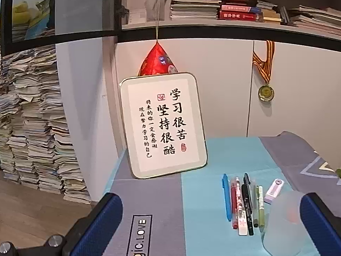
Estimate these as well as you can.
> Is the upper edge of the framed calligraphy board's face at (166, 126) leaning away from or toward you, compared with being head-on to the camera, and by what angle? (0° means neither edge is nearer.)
2 degrees away from me
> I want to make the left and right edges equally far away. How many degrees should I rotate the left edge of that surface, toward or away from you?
turn it 8 degrees away from me
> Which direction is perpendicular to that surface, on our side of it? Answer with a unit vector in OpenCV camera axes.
x=0.17, y=-0.04, z=-0.99
